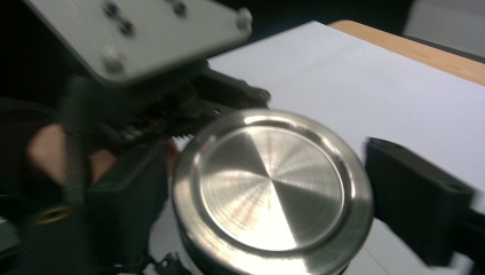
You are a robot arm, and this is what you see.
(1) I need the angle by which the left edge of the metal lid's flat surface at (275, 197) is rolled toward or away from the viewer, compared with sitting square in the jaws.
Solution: 2 degrees toward the viewer
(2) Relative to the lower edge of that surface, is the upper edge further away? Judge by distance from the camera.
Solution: yes
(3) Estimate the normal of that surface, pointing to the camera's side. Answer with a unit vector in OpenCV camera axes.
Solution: x=0.05, y=-0.59, z=-0.80
